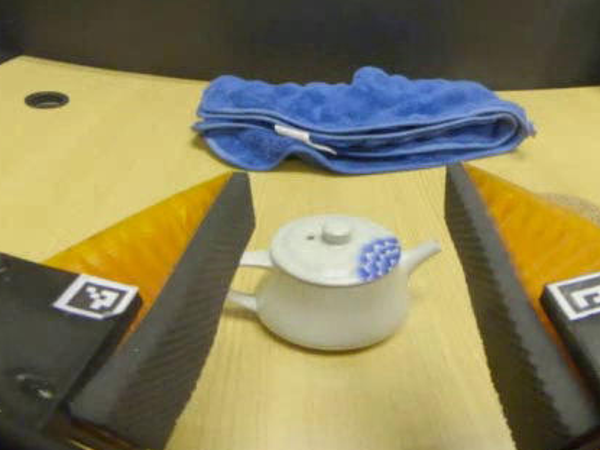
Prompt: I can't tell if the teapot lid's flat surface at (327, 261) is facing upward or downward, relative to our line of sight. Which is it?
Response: Upward

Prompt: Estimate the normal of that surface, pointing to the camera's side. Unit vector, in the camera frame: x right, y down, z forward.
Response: [-0.02, -0.65, -0.76]

